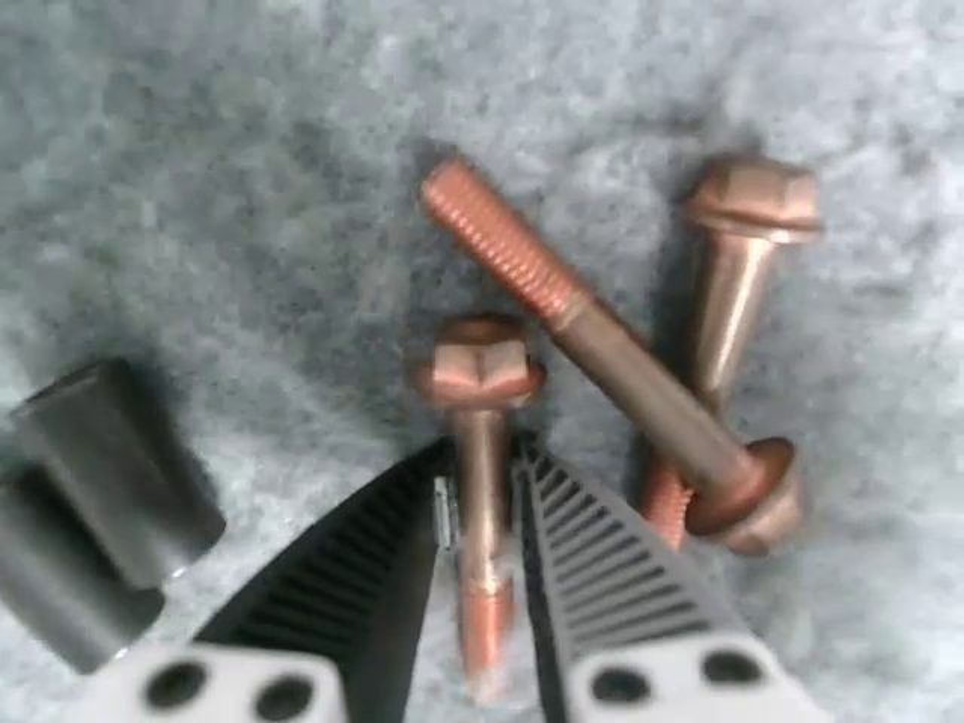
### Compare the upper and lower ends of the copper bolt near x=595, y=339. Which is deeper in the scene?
The lower end

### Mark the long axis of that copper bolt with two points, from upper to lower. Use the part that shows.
x=432, y=172 and x=771, y=517

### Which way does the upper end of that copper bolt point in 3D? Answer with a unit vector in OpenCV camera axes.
(-0.71, -0.68, -0.18)

